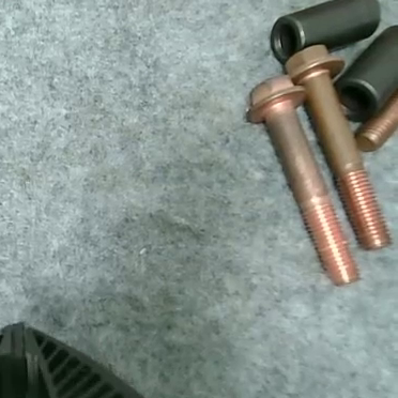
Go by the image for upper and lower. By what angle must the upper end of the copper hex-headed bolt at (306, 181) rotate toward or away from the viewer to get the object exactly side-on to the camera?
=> turn it 13° toward the viewer
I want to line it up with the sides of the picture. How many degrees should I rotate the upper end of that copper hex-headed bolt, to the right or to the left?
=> turn it 22° right
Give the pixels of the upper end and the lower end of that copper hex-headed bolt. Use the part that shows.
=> (266, 80) and (347, 283)
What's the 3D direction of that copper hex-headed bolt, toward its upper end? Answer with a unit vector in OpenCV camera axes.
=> x=-0.32, y=-0.92, z=0.25
